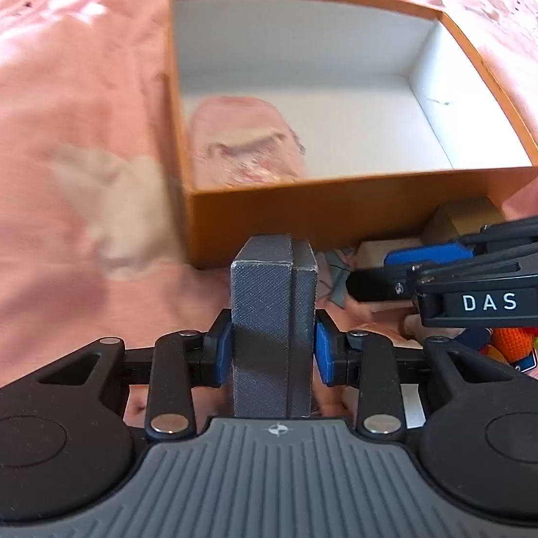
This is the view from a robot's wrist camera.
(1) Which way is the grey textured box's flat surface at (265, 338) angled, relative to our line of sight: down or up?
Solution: down
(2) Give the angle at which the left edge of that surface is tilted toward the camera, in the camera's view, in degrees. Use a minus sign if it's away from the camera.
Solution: -6
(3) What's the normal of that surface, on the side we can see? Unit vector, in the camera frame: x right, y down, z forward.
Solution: x=-0.09, y=0.20, z=-0.98
